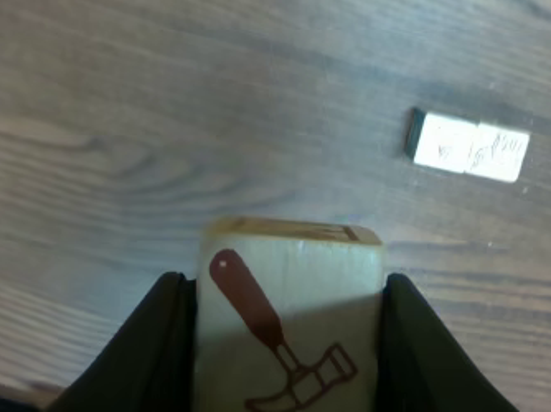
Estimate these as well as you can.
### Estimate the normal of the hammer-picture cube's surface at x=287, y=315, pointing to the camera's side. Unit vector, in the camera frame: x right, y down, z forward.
[0.03, 0.15, -0.99]

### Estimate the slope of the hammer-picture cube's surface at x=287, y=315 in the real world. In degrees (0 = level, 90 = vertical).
10°.

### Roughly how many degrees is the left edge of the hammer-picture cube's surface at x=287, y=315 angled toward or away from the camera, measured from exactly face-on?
Toward the camera by 3°.

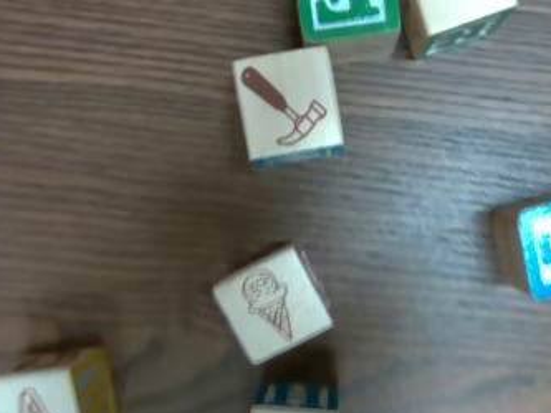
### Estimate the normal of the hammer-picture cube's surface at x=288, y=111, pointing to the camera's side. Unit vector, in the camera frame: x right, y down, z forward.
[-0.10, -0.01, -0.99]

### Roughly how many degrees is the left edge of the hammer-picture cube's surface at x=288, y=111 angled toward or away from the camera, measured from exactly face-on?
Away from the camera by 4°.

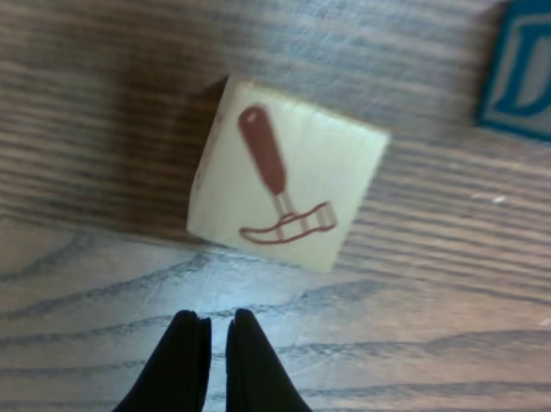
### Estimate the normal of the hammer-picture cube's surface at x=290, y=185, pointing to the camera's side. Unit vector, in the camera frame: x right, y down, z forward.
[0.13, 0.32, -0.94]

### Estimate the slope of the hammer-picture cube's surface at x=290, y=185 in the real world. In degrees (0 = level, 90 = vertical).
1°.

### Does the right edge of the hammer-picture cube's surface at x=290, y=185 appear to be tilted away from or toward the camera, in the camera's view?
Away from the camera.

